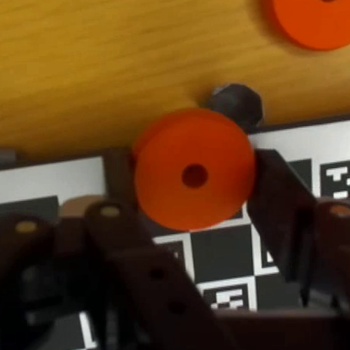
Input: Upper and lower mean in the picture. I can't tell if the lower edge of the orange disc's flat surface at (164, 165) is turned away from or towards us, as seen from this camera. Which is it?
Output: away
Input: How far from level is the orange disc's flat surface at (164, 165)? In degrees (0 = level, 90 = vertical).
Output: 3 degrees
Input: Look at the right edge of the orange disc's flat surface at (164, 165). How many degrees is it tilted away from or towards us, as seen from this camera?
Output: 6 degrees away
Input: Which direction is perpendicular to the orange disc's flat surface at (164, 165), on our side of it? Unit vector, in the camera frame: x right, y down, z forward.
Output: x=0.12, y=0.37, z=-0.92
